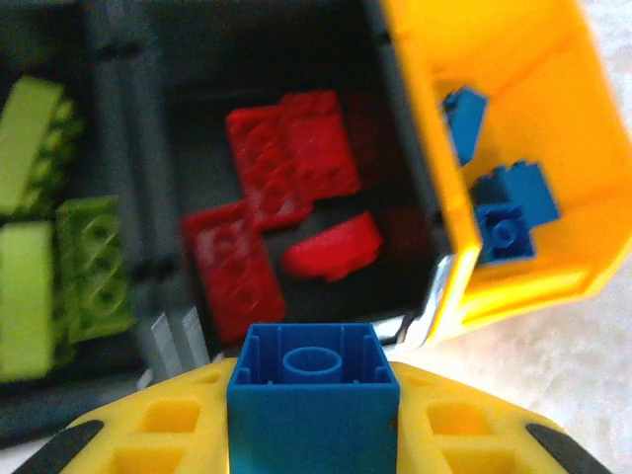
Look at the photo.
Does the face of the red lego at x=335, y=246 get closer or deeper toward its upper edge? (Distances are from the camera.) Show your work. Normal (right, down, forward): [0.22, -0.20, -0.95]
Result: Deeper
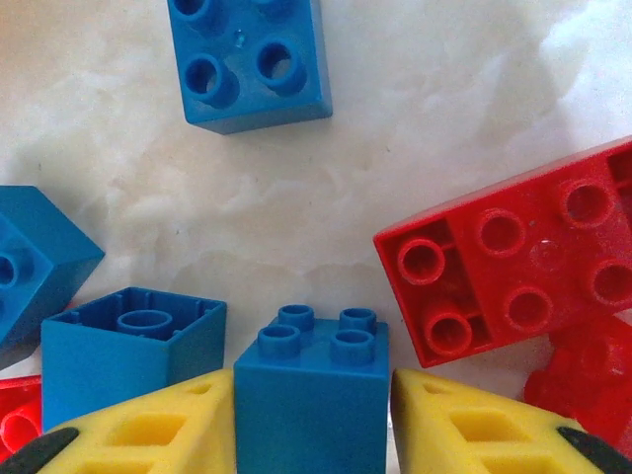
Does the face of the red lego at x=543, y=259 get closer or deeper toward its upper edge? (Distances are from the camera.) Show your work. Normal (right, down, forward): [-0.21, 0.08, -0.97]
Result: Closer
